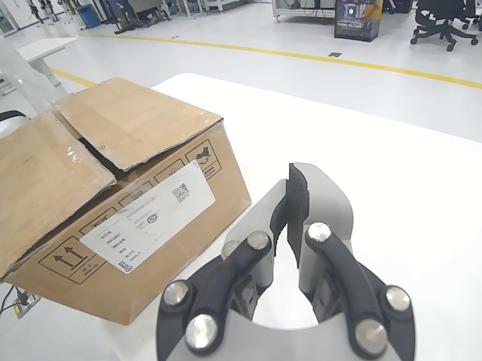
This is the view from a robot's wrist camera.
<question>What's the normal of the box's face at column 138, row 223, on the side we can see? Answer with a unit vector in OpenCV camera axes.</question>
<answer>x=0.65, y=0.40, z=-0.64</answer>
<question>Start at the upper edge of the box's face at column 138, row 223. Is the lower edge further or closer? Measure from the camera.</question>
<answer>further</answer>
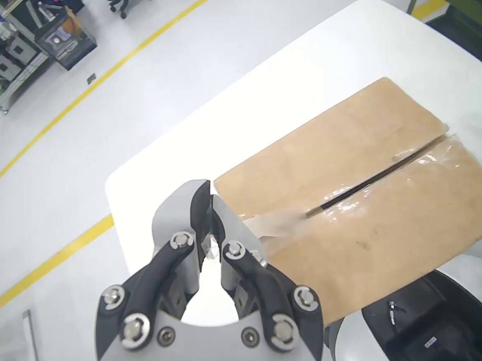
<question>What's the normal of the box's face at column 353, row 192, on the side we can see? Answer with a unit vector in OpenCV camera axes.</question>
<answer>x=-0.25, y=-0.32, z=-0.91</answer>
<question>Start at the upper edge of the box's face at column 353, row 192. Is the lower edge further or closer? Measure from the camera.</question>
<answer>closer</answer>
